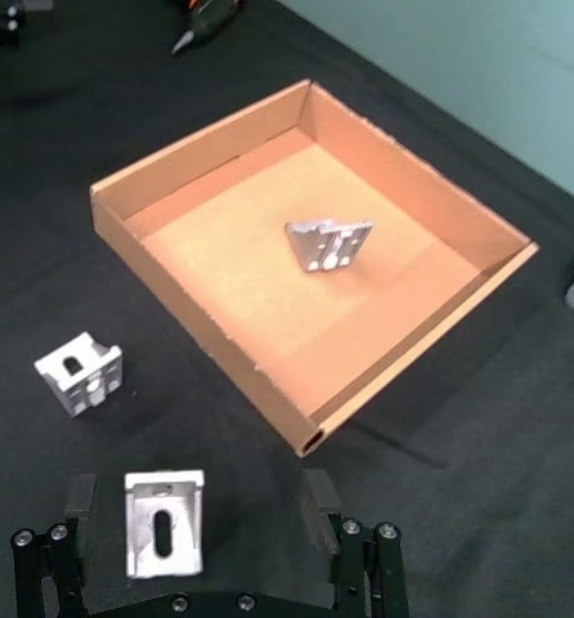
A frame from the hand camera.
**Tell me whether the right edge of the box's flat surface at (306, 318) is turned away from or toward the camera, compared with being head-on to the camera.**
Away

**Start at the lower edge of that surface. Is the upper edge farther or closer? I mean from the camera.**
Farther

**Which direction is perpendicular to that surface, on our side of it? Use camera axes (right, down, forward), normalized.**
[0.27, -0.52, -0.81]

